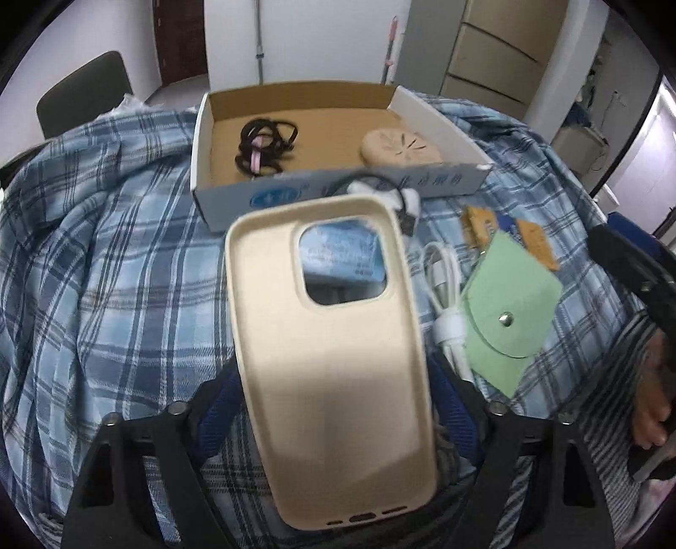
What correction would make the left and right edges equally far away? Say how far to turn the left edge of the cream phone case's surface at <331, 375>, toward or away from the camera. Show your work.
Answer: Normal (right, down, forward): [0.05, -0.29, -0.96]
Result: Turn it 1° away from the camera.
